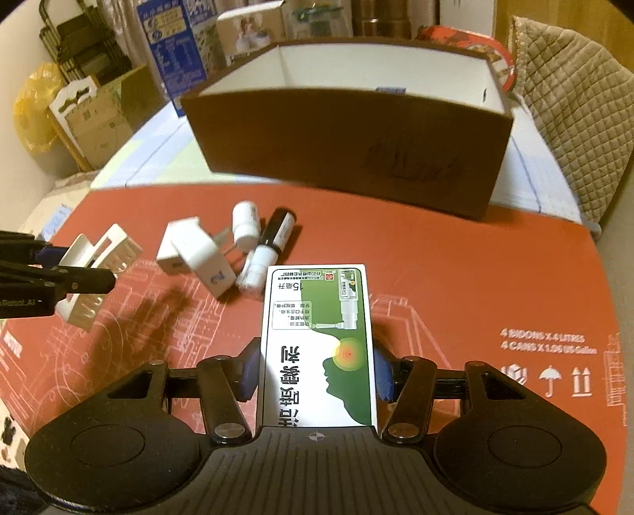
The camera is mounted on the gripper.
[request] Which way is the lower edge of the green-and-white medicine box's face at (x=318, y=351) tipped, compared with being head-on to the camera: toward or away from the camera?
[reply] toward
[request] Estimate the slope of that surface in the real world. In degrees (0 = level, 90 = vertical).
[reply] 6 deg
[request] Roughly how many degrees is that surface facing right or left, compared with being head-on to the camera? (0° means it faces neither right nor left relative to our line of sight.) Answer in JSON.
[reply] {"direction": "left", "degrees": 1}
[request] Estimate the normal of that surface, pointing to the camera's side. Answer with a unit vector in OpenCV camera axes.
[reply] [-0.03, -0.61, -0.79]
